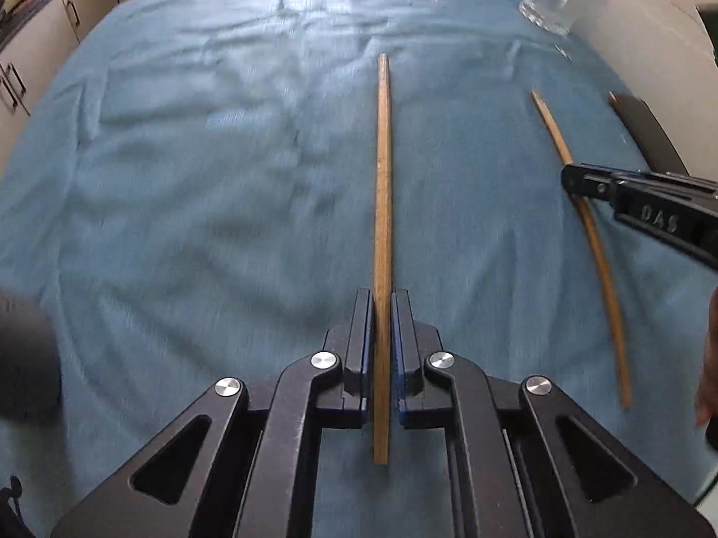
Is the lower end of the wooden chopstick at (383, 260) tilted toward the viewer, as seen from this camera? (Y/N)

Y

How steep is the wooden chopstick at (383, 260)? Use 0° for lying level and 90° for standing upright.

1 degree

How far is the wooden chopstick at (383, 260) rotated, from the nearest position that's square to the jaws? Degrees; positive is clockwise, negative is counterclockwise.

1

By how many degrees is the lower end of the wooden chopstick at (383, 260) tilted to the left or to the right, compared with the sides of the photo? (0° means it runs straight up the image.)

1 degree left

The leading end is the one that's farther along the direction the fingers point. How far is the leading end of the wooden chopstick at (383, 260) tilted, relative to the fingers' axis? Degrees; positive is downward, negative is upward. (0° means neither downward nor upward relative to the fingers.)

-46

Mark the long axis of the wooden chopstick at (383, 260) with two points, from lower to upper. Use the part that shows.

(380, 464) and (385, 53)

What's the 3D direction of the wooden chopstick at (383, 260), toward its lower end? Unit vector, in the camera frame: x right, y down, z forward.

(-0.04, 0.94, -0.33)

